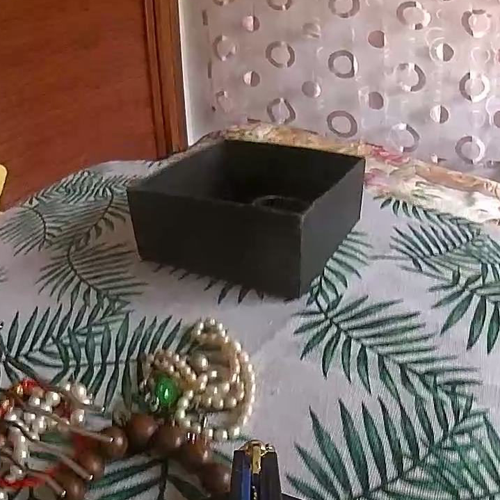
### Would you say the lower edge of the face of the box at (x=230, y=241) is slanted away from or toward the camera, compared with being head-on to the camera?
Away from the camera

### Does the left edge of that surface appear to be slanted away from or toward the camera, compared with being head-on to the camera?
Away from the camera

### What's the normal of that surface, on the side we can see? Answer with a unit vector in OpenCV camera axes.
[-0.48, 0.47, -0.75]

